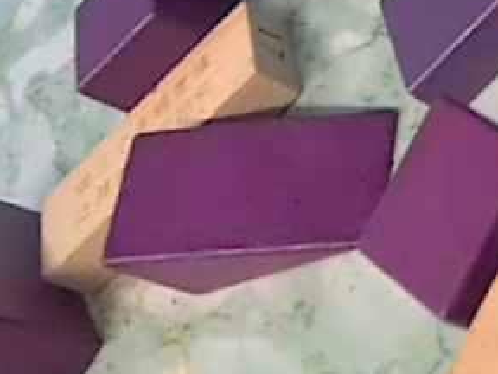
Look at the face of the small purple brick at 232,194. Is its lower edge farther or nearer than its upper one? nearer
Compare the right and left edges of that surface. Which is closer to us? the right edge
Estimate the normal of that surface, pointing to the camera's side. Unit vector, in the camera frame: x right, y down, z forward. x=-0.46, y=-0.40, z=-0.79
